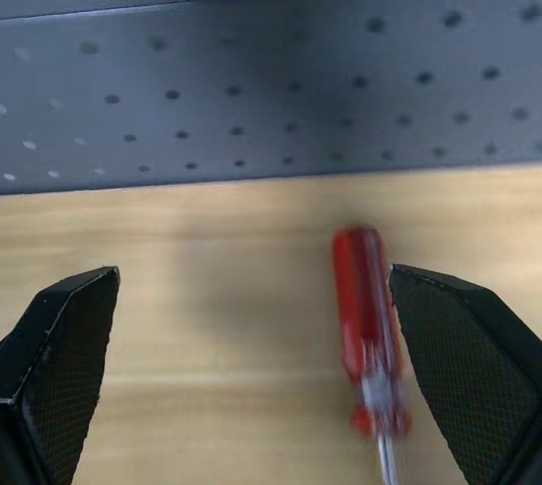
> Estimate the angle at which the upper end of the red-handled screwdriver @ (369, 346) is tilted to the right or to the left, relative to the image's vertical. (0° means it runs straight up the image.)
To the left by 8 degrees.
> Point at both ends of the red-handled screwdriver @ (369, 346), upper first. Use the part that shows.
(353, 227) and (387, 484)
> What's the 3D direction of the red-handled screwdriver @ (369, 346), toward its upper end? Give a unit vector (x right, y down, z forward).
(-0.05, -0.93, 0.37)
